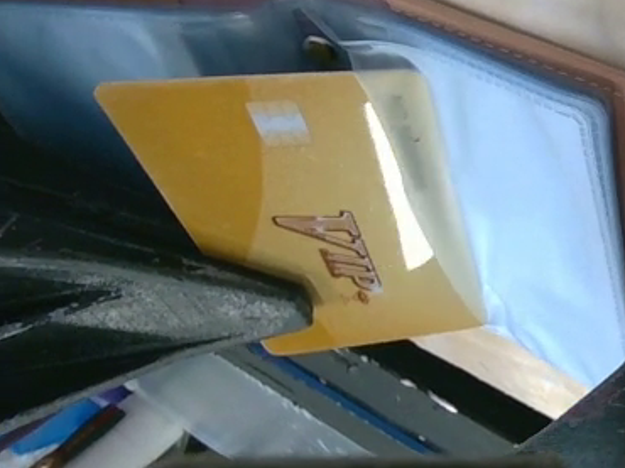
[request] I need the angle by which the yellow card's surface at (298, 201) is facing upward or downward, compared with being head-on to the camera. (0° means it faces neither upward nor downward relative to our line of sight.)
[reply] downward by 48°
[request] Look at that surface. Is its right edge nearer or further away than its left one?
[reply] nearer
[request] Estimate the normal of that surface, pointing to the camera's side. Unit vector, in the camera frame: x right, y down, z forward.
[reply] x=-0.21, y=0.75, z=-0.62
